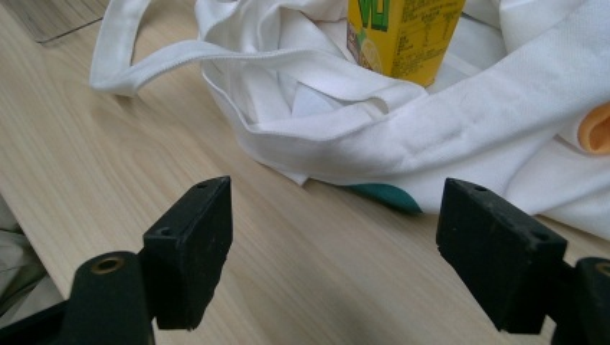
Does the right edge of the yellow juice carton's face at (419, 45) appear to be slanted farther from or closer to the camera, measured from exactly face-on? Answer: farther
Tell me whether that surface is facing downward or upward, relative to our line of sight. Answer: down
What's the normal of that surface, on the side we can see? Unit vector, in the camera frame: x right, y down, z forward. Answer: [0.38, 0.78, -0.50]
